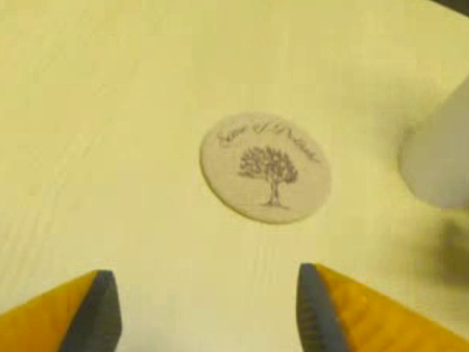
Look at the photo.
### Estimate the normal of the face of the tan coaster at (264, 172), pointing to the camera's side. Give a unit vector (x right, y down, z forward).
[0.35, -0.50, -0.79]

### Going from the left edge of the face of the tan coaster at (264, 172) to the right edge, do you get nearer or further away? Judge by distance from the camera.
Further away.

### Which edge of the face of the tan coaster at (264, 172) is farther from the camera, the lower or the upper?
Upper.

